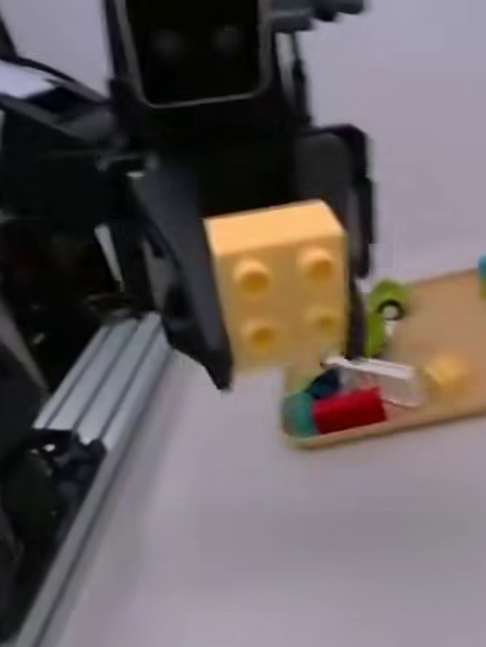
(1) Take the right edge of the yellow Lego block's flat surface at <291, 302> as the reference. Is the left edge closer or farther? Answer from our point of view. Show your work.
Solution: Normal (right, down, forward): x=0.16, y=0.45, z=-0.88
Result: closer
